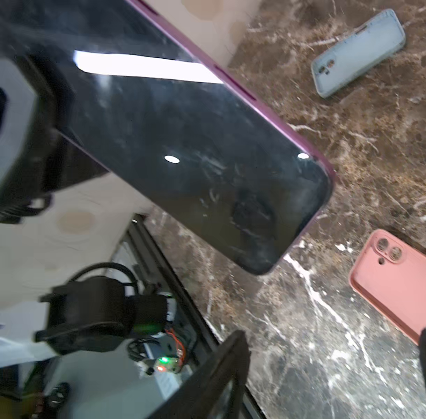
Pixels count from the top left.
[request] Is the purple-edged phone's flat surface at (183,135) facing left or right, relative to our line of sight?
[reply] left
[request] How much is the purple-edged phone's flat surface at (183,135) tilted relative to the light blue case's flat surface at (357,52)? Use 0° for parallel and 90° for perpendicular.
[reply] 41°
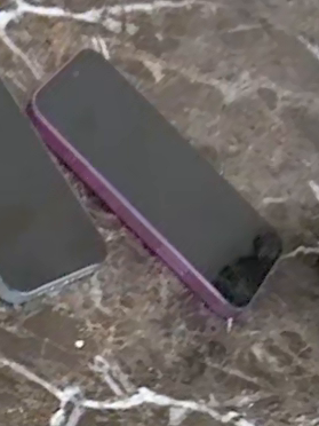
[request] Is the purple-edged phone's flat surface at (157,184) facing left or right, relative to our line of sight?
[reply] right
